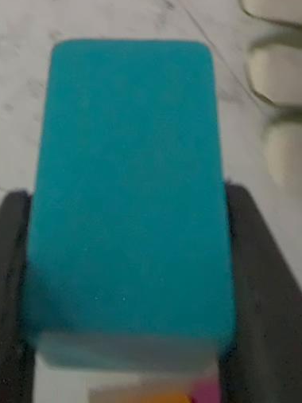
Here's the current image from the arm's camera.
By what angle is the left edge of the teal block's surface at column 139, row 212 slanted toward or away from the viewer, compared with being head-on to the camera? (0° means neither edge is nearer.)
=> Toward by 1 deg
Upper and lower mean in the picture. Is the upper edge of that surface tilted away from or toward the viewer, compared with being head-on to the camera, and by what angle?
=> Away by 14 deg
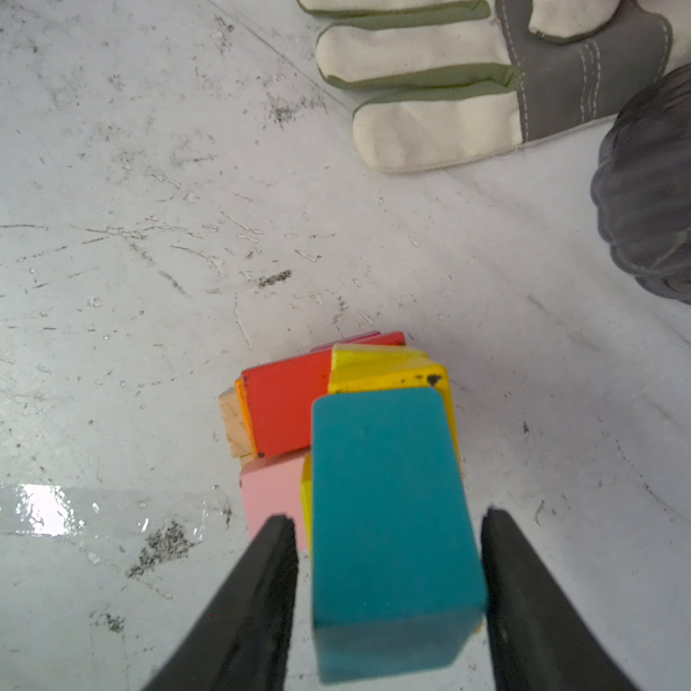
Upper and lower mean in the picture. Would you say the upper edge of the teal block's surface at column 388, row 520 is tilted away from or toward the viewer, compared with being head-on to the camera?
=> Away
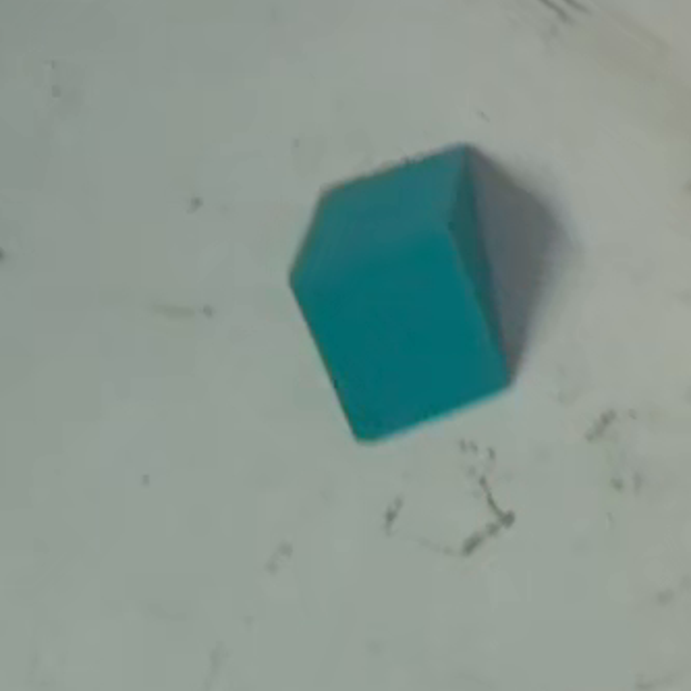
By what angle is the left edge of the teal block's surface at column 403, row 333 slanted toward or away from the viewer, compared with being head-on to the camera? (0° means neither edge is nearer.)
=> Away by 6 deg
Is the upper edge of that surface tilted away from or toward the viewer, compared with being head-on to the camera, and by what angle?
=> Toward by 29 deg
